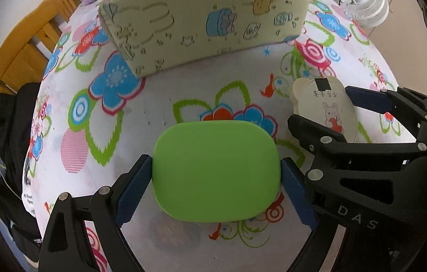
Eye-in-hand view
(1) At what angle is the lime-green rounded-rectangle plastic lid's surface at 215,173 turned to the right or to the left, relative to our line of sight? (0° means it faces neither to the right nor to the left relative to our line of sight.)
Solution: 1 degree left
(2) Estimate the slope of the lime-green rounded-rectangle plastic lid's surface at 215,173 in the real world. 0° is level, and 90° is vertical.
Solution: 2 degrees
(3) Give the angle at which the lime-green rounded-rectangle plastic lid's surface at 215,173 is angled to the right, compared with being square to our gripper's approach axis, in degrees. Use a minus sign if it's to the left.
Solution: -2
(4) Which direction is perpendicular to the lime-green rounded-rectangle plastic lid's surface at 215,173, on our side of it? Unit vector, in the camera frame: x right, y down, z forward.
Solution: (-0.02, -0.20, -0.98)
